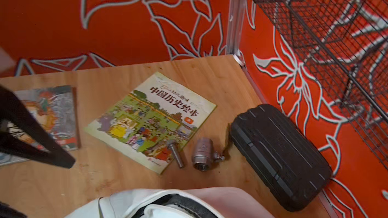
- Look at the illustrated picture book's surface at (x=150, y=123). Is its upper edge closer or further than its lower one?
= further
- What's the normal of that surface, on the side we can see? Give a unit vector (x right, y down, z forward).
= [-0.01, -0.65, -0.76]
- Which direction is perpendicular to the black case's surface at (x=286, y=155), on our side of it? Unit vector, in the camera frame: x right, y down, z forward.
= [-0.03, -0.66, -0.75]
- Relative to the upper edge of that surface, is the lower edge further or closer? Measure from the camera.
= closer
